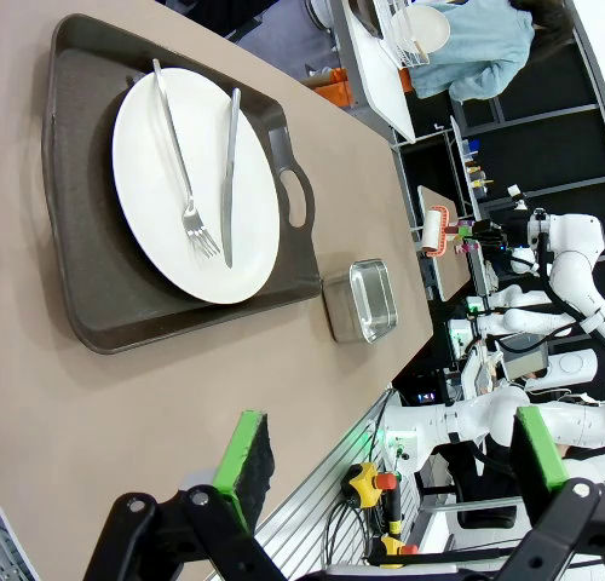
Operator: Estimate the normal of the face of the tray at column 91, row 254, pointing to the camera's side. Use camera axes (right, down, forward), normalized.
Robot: [0.80, -0.19, -0.56]
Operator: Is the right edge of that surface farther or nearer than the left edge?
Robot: farther
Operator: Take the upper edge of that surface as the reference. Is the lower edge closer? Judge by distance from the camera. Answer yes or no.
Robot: yes
